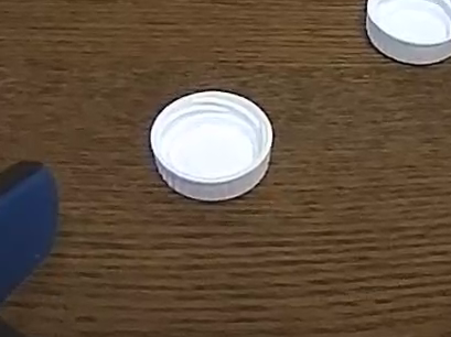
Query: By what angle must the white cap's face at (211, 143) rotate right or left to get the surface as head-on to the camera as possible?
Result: turn it 1° right
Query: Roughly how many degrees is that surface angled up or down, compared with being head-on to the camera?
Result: 39° up
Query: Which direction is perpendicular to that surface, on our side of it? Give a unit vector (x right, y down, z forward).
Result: x=-0.01, y=-0.61, z=-0.80
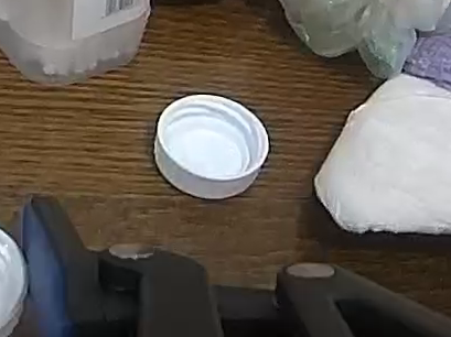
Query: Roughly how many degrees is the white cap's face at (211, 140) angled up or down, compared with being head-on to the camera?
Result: 37° up
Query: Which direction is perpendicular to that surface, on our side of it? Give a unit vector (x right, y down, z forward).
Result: x=0.24, y=-0.56, z=-0.79
